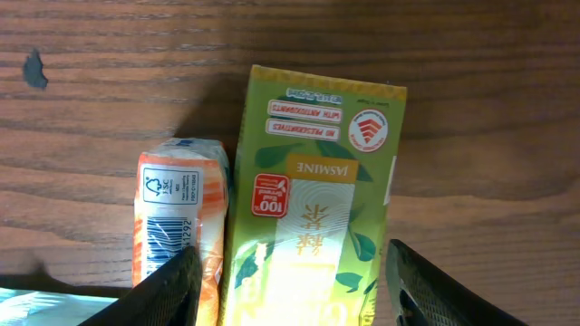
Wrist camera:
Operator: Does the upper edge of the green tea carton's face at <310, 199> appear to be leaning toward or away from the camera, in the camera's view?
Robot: Toward the camera
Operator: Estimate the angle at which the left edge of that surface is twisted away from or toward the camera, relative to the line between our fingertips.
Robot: Toward the camera by 8 deg
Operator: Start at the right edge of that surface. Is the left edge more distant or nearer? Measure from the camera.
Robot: Nearer
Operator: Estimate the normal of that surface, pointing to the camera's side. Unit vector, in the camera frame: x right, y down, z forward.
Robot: x=0.15, y=0.21, z=-0.97
